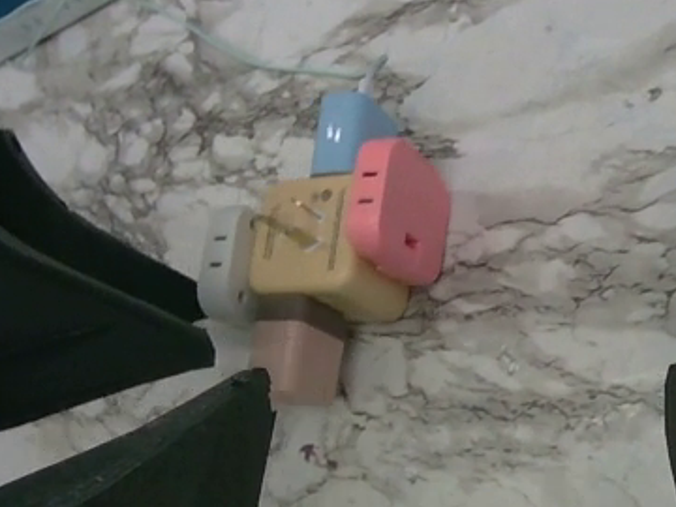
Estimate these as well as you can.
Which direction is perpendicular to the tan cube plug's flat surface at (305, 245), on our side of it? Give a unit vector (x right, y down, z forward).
(-0.51, -0.34, -0.79)
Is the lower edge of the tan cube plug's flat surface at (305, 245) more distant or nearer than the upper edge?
nearer
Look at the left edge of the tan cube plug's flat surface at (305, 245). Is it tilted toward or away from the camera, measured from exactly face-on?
away
